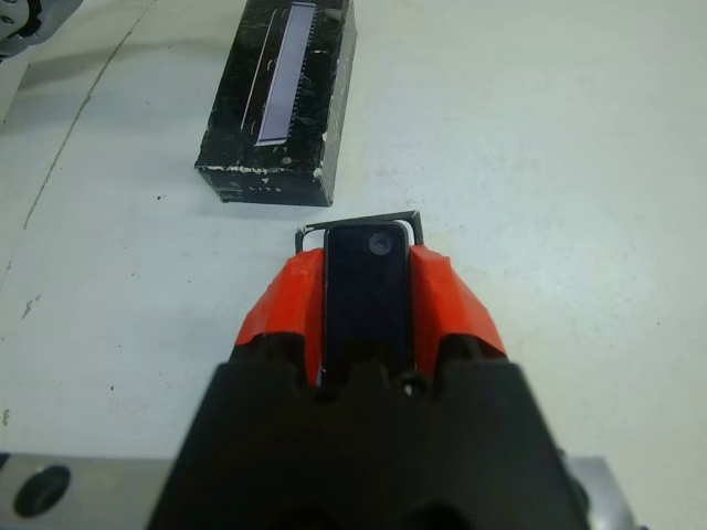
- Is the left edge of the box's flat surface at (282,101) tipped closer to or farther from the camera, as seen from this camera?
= Farther from the camera
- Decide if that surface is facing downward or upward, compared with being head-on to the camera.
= Upward
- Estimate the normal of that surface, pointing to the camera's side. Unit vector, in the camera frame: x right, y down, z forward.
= (-0.11, -0.36, -0.93)
